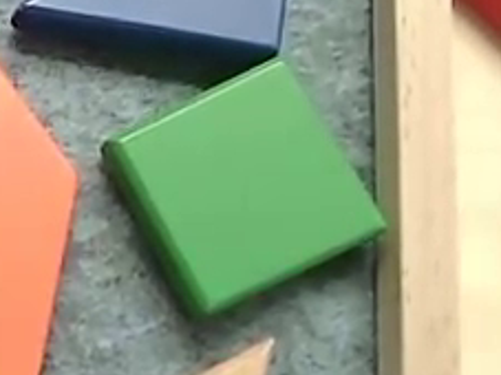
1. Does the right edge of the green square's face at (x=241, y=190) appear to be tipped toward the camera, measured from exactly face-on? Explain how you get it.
Normal (right, down, forward): [0.31, -0.24, -0.92]
Result: Nope.
